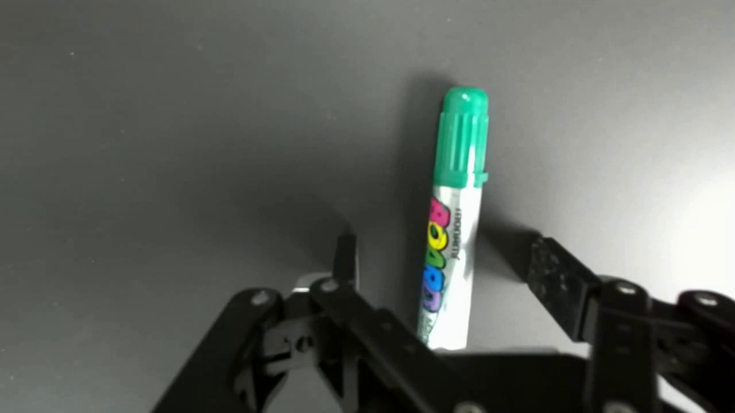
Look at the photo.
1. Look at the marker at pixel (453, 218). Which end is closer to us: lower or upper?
Upper
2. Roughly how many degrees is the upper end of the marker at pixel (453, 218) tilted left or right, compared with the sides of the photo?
6 degrees right
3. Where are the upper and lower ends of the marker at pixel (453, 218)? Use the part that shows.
(468, 87) and (439, 350)
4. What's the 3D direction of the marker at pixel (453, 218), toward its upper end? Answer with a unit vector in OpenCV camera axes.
[0.07, -0.98, -0.17]
